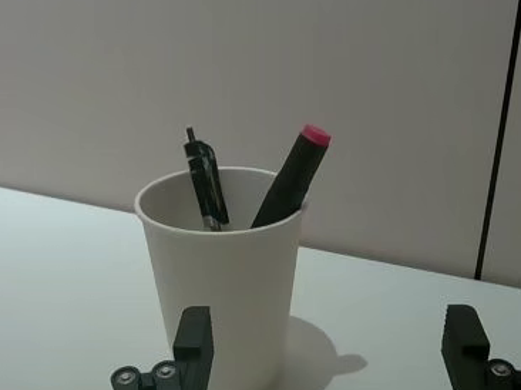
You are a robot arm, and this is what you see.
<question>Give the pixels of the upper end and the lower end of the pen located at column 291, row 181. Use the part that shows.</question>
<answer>column 320, row 129 and column 262, row 232</answer>
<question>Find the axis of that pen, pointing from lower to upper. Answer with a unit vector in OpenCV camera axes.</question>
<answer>(0.42, -0.78, -0.45)</answer>
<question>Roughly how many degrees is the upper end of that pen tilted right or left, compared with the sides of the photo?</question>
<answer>Right by 29 degrees</answer>
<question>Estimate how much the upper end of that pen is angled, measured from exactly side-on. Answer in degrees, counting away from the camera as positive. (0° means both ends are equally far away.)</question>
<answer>-25</answer>
